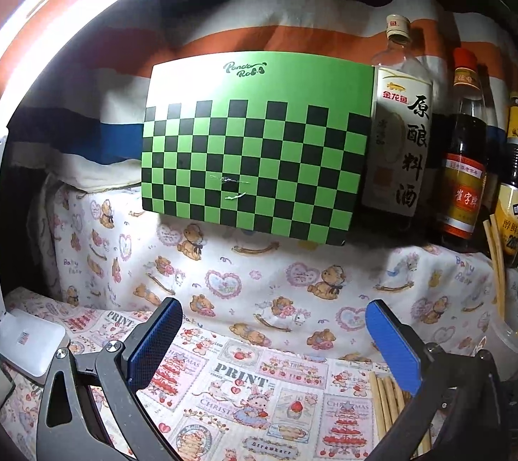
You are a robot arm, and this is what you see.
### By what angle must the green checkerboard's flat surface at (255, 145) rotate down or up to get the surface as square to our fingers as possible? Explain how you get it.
Normal (right, down, forward): x=-0.23, y=0.34, z=-0.91
Fingers: x=0.05, y=-0.24, z=0.97
Result: Turn it 7° up

